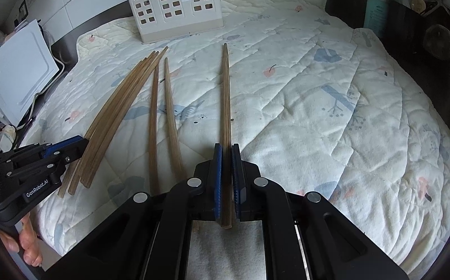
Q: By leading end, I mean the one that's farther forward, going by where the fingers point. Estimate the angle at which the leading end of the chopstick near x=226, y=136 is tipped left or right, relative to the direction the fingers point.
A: 0°.
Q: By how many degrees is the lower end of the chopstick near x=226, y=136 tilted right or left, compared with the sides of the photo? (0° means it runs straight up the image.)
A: 1° right.
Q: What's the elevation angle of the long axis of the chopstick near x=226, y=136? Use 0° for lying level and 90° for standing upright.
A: 1°.
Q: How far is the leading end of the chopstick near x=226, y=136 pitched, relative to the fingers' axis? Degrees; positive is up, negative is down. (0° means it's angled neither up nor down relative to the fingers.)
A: 31
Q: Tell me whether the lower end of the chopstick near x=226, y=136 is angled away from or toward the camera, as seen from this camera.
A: Toward the camera.
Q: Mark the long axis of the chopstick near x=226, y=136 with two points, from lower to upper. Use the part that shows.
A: x=227, y=228 and x=225, y=43
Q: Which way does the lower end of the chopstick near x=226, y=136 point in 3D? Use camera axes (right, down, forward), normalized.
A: (0.01, 0.84, -0.55)
